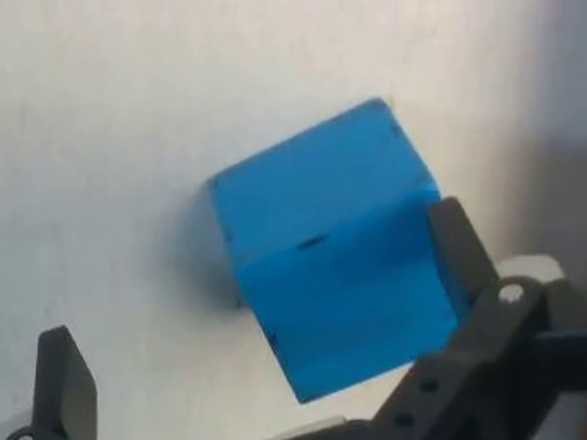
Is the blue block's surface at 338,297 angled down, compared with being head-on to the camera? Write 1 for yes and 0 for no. 1
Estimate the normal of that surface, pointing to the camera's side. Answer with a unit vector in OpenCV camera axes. (0.17, 0.47, -0.86)
